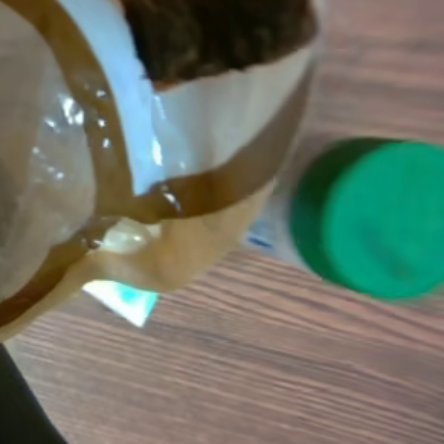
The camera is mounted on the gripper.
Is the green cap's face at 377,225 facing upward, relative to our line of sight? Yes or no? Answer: no
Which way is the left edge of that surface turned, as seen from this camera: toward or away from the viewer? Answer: toward
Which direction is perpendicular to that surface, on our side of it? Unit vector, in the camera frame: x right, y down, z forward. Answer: x=0.49, y=0.21, z=-0.84
